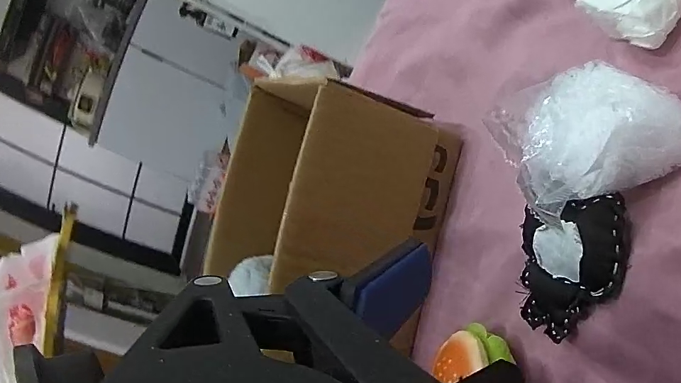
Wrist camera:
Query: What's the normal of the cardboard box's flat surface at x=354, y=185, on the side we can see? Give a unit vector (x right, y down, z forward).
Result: (0.33, 0.12, -0.94)
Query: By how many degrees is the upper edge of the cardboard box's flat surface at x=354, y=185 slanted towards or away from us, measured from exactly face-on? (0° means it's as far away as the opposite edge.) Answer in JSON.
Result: {"direction": "towards", "degrees": 7}
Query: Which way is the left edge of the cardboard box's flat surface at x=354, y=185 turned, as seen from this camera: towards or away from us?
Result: towards
